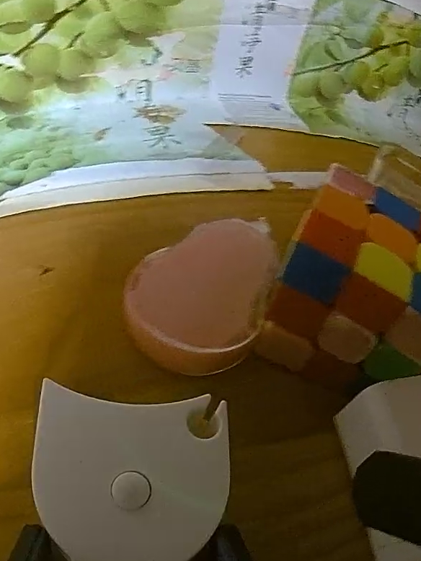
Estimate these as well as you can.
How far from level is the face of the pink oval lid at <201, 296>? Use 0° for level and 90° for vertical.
0°
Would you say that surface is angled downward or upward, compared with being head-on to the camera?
up
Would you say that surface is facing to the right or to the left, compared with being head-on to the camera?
right
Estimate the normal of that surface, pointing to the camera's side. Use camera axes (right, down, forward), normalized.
x=0.19, y=-0.64, z=-0.75
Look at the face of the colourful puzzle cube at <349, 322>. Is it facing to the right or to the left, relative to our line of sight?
left
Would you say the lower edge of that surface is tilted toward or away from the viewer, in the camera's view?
away
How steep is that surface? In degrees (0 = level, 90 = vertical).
89°
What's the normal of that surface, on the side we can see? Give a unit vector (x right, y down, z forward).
x=-0.39, y=0.62, z=-0.68
